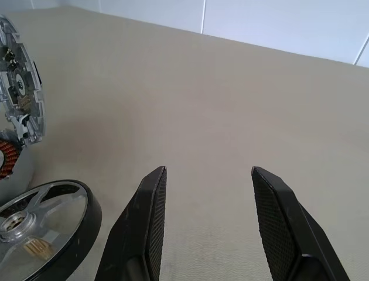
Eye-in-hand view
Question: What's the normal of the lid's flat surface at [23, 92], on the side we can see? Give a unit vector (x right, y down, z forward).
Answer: (-0.54, 0.32, -0.78)

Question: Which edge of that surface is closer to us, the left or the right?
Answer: Right

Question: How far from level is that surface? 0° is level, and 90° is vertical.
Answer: 78°

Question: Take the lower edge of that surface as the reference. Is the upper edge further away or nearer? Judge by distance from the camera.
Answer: Nearer

